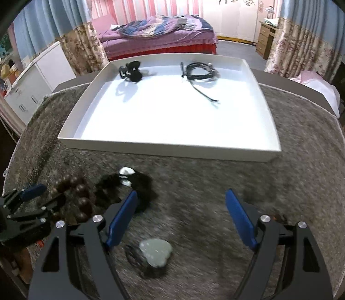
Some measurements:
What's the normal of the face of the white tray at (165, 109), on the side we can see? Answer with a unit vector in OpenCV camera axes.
[-0.10, -0.47, -0.88]

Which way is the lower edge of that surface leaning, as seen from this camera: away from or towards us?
Towards.

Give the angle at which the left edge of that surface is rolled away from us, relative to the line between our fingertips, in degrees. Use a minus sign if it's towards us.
3

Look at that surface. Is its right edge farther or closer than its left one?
Closer.

